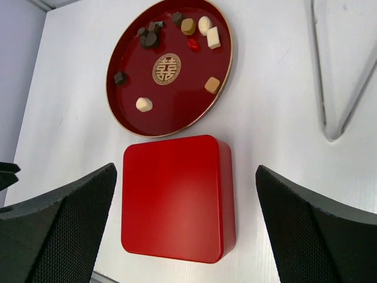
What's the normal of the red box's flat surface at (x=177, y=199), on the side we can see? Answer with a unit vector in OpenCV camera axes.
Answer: (-0.45, -0.18, -0.87)
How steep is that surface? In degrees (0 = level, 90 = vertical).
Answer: 1°
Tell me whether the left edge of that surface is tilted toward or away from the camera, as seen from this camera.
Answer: away from the camera
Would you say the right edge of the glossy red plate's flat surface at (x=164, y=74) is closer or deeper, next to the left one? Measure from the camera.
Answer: closer
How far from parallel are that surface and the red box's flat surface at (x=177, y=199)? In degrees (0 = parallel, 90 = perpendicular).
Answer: 1°
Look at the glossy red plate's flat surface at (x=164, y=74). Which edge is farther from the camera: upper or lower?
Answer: the upper edge
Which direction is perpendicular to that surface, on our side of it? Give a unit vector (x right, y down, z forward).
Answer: (-0.46, -0.15, -0.87)
